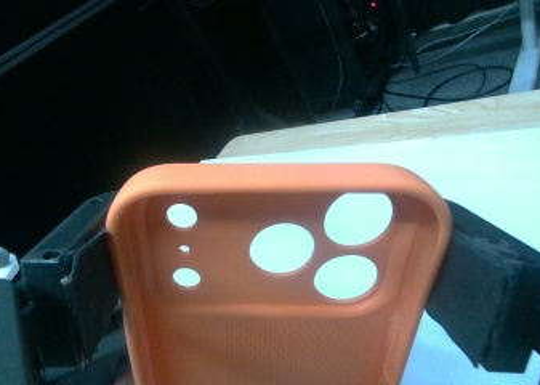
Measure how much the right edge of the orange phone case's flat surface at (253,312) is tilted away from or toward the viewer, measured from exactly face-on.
away from the viewer by 1 degree
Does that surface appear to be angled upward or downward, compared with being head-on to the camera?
downward
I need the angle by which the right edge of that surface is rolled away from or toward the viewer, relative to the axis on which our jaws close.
toward the viewer by 2 degrees
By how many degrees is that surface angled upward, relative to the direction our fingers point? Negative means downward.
-2
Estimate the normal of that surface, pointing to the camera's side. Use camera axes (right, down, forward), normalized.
[0.07, 0.34, -0.94]
